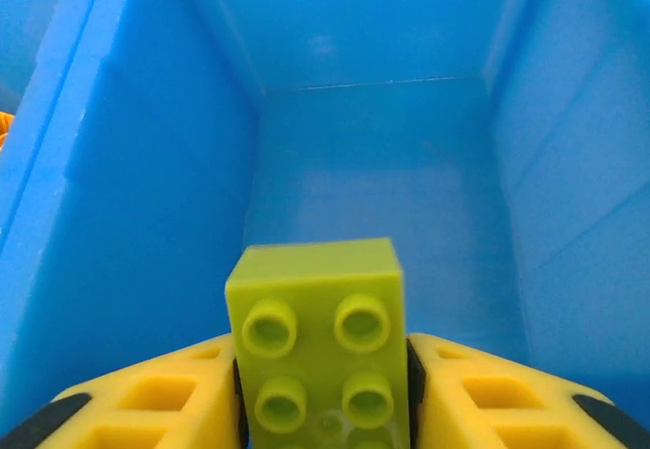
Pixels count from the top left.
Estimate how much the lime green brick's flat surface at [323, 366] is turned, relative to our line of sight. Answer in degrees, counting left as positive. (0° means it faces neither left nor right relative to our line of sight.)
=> 0
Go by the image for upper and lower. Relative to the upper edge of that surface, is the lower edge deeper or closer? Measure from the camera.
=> Deeper
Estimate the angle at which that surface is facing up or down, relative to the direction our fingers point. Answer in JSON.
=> {"direction": "up", "degrees": 12}
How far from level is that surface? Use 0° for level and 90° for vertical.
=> 38°
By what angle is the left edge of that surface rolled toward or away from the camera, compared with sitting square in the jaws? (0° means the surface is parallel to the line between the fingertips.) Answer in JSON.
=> {"direction": "toward", "degrees": 1}
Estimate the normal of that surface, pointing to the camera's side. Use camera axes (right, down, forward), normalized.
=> (0.00, 0.29, -0.96)
